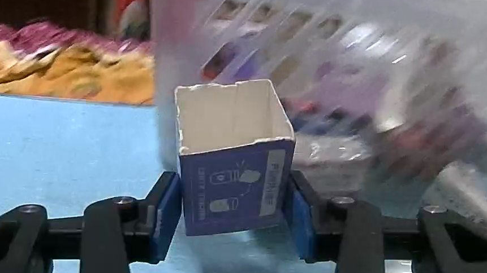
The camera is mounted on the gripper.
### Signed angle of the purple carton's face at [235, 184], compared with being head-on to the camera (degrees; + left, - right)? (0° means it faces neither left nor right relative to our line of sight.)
-14

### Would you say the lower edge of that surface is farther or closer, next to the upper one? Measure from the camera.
Farther.

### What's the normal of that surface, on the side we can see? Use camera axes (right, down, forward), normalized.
x=0.20, y=0.57, z=-0.80

